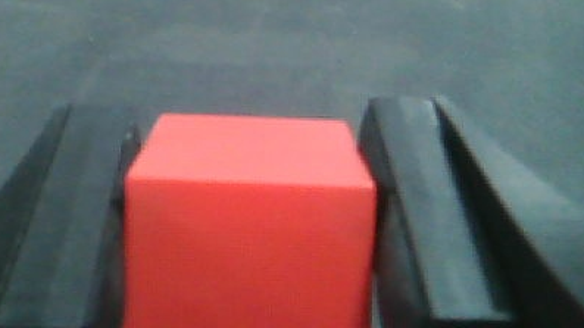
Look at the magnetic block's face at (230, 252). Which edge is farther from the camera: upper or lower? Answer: lower
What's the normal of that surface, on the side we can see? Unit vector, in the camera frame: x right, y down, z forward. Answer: (0.12, 0.42, -0.90)
